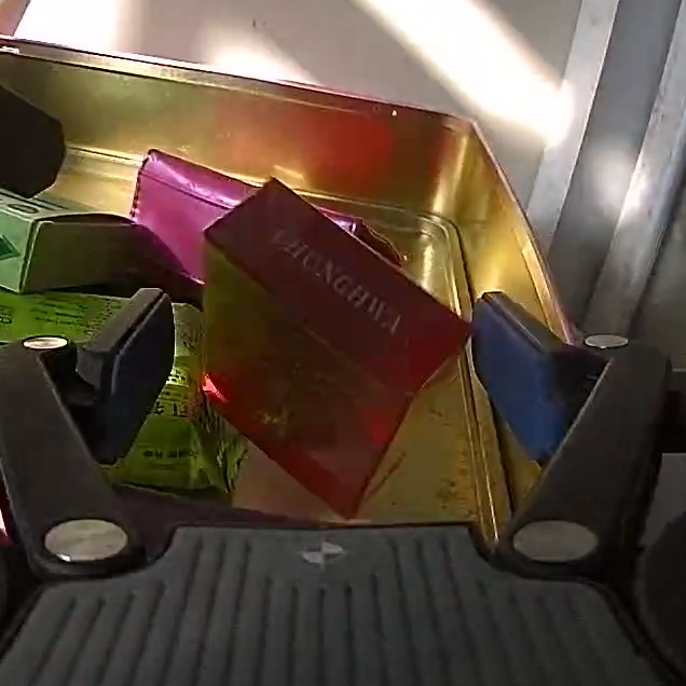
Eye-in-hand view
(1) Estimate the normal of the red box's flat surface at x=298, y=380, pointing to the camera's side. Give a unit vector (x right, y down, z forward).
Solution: (-0.56, 0.50, -0.66)
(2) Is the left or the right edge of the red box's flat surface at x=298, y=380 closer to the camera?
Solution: The right edge
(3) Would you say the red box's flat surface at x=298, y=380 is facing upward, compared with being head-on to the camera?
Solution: Nope
